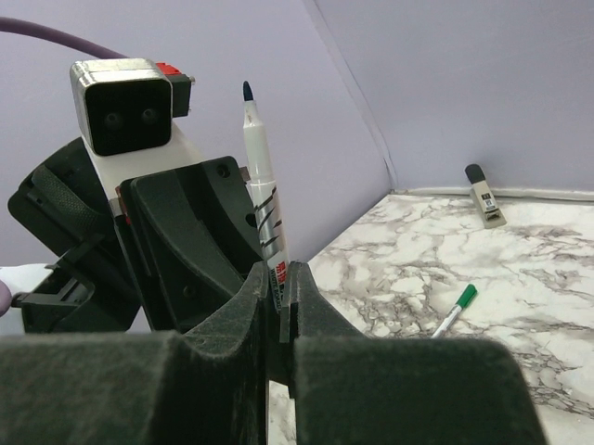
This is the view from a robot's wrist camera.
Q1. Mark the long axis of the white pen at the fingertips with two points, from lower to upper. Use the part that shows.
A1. (284, 311) and (245, 81)

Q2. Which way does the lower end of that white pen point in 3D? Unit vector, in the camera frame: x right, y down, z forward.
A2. [0.16, 0.98, 0.13]

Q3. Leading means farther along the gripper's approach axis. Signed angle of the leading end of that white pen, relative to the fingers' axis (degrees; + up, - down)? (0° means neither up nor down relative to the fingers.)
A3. 47

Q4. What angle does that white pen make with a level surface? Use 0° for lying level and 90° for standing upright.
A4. 66 degrees

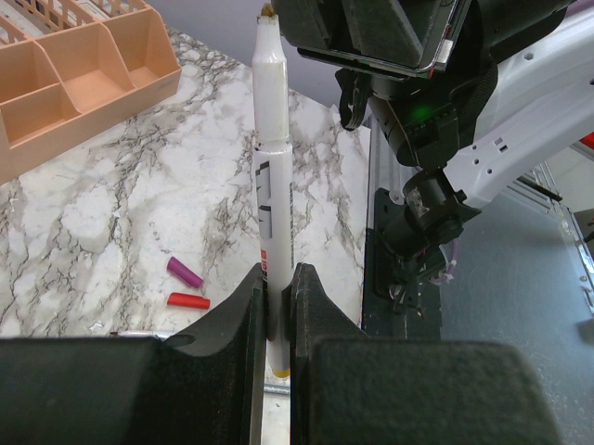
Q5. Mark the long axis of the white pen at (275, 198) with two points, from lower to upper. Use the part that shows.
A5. (282, 377) and (267, 4)

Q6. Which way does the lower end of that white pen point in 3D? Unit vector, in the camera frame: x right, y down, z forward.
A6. [0.00, 0.86, 0.51]

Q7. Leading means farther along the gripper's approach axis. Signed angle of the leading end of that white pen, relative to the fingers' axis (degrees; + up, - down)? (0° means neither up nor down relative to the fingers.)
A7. 72

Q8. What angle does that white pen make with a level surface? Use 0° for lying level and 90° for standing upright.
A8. 56 degrees

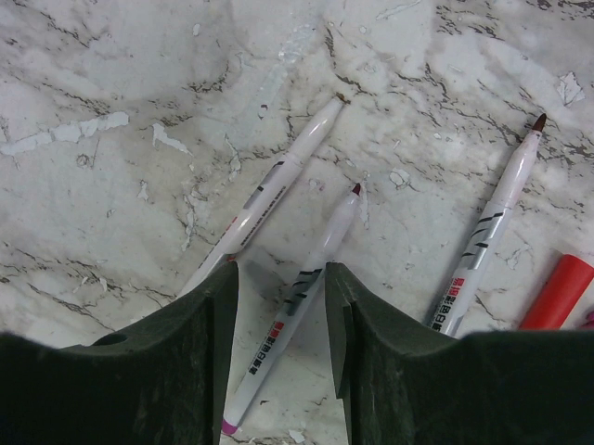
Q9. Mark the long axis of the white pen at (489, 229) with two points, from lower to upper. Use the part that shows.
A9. (440, 332) and (544, 114)

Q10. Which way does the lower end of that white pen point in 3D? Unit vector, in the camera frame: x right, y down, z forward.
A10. [-0.33, 0.92, 0.20]

